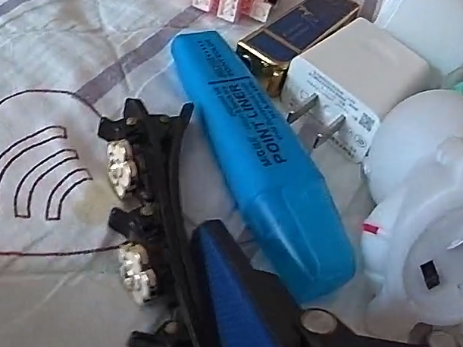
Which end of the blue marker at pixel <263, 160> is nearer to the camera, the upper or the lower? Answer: the lower end
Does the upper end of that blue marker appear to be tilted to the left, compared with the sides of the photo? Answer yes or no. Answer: yes
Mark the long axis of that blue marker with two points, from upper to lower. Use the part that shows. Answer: <186, 30> and <328, 294>
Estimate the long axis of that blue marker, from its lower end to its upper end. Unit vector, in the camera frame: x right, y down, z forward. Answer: (-0.38, -0.77, 0.51)
